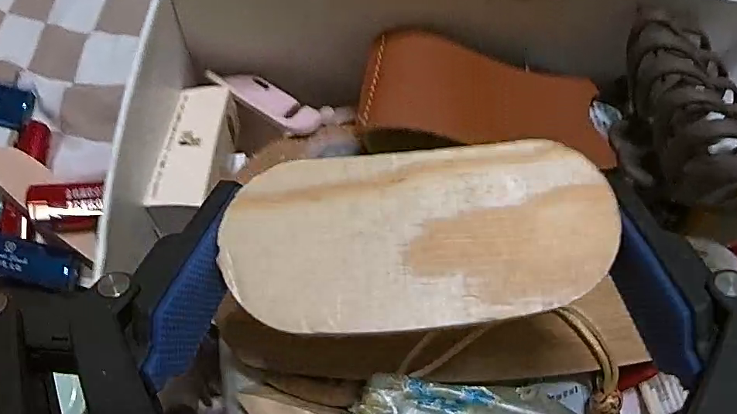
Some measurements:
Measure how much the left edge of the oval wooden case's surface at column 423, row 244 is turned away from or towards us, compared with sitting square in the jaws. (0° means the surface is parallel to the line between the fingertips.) away by 2 degrees
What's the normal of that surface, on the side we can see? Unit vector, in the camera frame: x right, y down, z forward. x=-0.12, y=-0.20, z=-0.97
